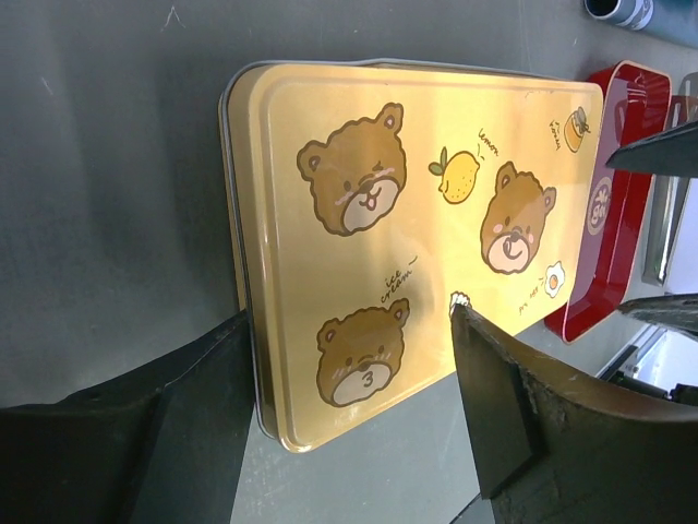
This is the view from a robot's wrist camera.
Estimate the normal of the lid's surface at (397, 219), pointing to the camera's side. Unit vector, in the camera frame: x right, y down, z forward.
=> (0.63, 0.23, -0.74)
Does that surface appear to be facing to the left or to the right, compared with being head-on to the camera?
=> right
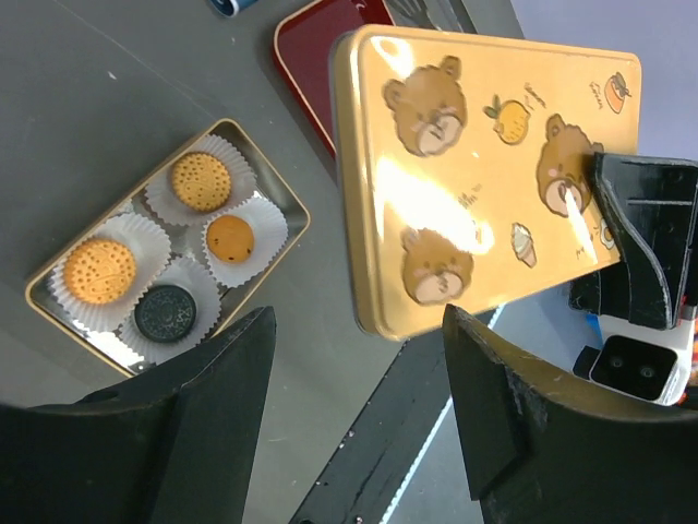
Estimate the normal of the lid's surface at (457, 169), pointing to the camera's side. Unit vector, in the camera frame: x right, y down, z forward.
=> (0.51, 0.13, -0.85)
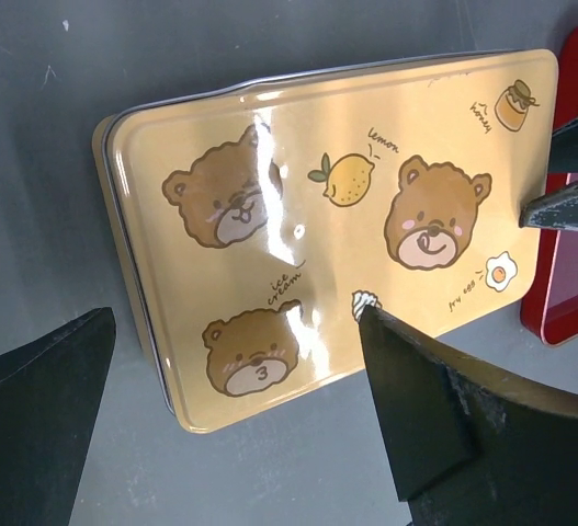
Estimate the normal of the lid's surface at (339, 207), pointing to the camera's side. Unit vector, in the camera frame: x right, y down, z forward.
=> (0.51, 0.27, -0.82)
